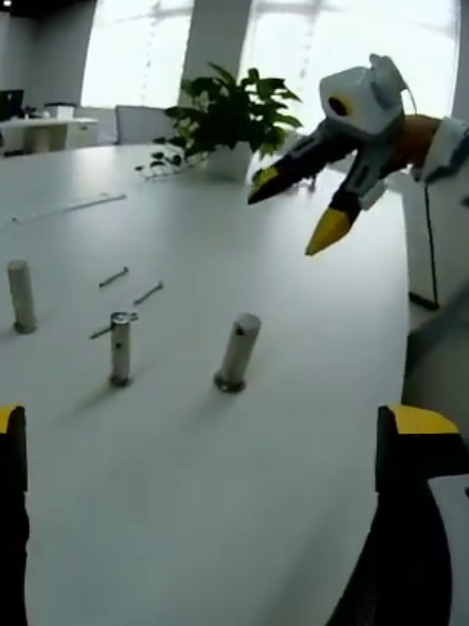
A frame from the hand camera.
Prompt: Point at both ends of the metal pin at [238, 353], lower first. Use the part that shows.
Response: [225, 392] and [251, 314]

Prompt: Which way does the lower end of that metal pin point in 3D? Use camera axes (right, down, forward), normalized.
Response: (-0.22, 0.80, 0.56)

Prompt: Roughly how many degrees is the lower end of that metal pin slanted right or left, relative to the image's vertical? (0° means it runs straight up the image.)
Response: Left by 18 deg

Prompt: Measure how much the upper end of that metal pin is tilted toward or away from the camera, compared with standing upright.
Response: 0 deg

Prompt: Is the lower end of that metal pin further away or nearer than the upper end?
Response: Further away

